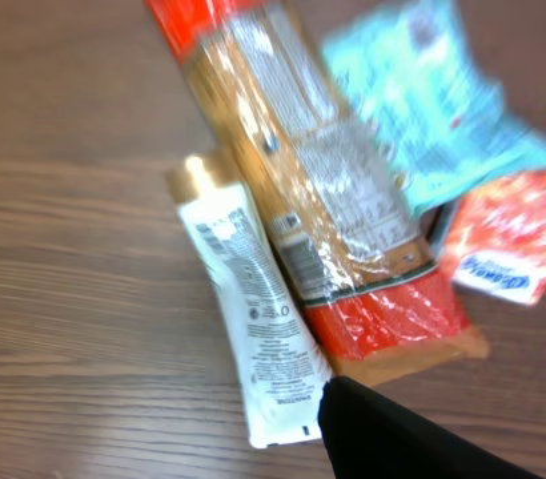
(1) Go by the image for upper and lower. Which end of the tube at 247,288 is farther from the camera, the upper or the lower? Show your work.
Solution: Ends: upper 197,153; lower 304,440
Axis, lower to upper (right, down, forward): x=-0.32, y=-0.93, z=-0.18
Result: The lower end.
